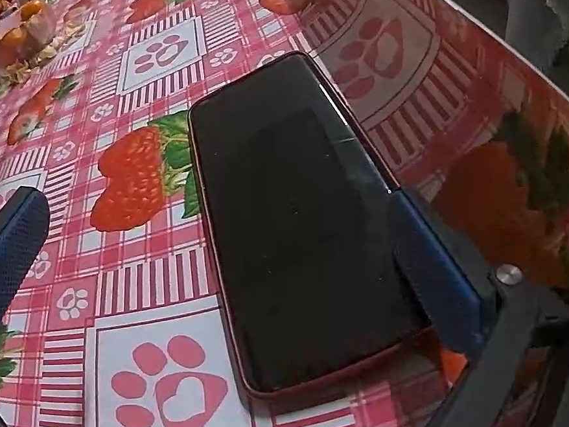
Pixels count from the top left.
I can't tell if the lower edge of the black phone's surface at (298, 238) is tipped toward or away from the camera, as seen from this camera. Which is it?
toward
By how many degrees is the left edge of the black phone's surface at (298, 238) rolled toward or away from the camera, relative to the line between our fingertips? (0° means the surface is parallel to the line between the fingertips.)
26° away
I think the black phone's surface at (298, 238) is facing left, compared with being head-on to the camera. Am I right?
yes
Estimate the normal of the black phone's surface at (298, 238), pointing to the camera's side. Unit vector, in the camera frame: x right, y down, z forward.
x=-0.31, y=-0.49, z=-0.82
